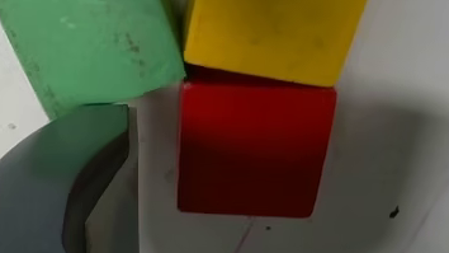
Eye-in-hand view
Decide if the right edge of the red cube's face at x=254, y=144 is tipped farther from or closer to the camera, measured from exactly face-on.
Farther
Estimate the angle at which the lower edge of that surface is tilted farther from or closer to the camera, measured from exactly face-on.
23° farther
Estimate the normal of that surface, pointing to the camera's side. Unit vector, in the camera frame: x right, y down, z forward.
[0.10, 0.35, -0.93]
